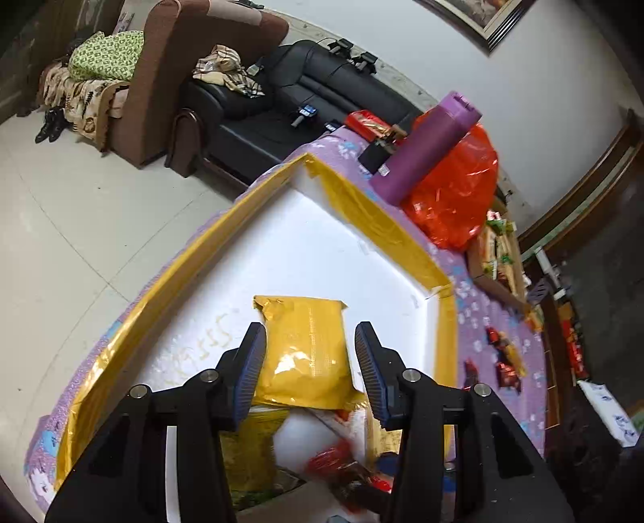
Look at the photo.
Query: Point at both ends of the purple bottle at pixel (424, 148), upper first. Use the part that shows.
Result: (467, 100) and (381, 197)
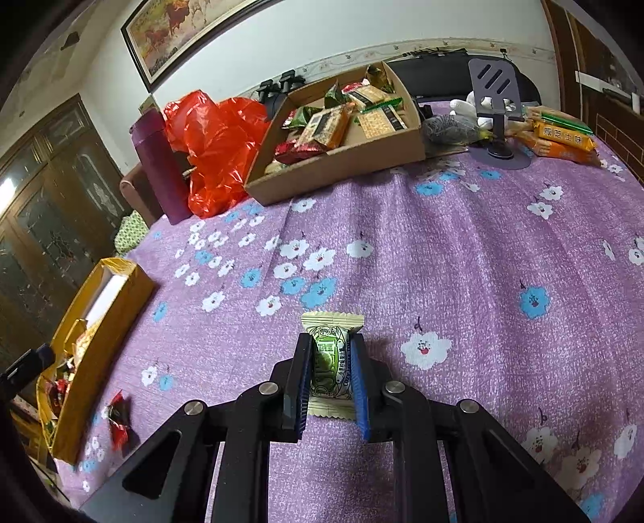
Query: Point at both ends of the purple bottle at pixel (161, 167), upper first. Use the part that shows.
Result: (141, 114) and (185, 219)
